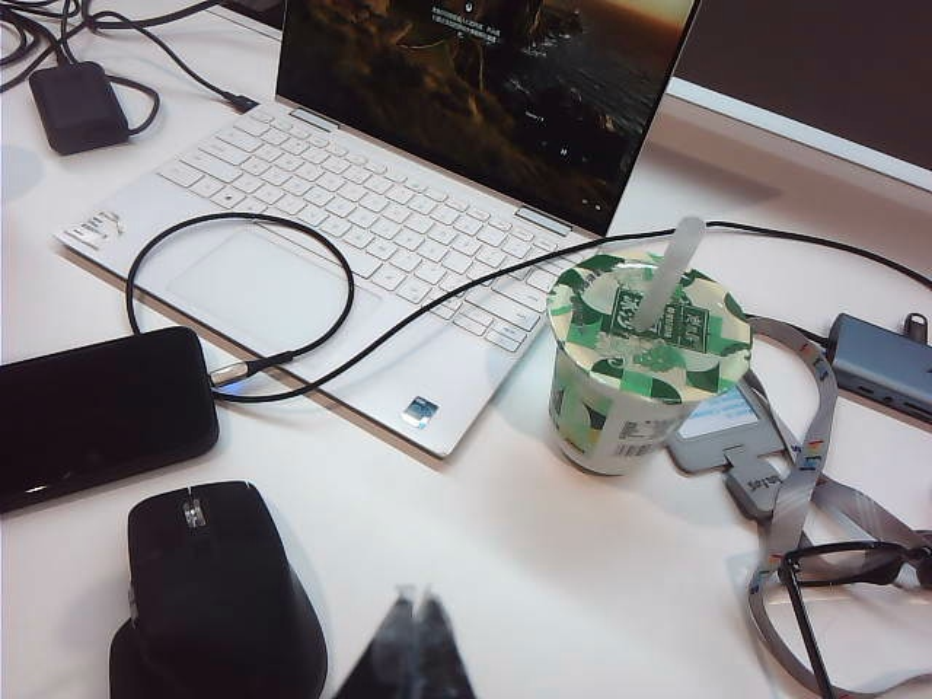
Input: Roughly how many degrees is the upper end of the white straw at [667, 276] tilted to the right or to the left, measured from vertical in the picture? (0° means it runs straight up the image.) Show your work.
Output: Ends: upper [698, 218]; lower [638, 331]
Result: Right by 28 degrees.
